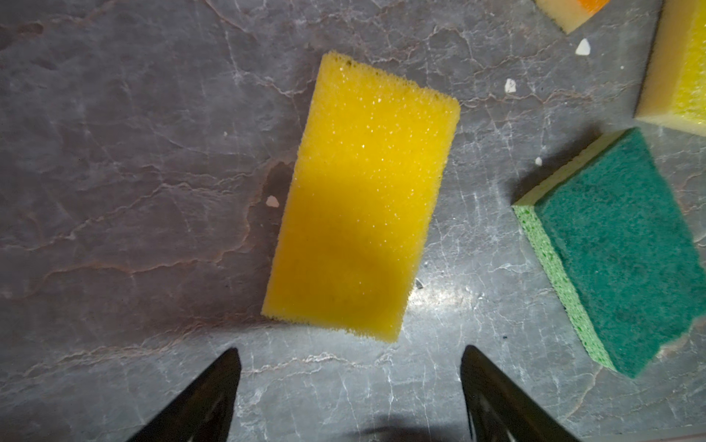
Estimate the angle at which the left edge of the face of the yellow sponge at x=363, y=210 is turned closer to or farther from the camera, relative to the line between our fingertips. Closer by 7 degrees
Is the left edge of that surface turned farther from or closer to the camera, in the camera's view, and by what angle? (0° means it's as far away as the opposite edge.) Closer by 10 degrees
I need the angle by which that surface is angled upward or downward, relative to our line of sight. Down by 3 degrees
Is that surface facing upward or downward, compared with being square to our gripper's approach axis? Up
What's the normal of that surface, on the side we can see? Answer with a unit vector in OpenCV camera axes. (0.14, 0.09, -0.99)
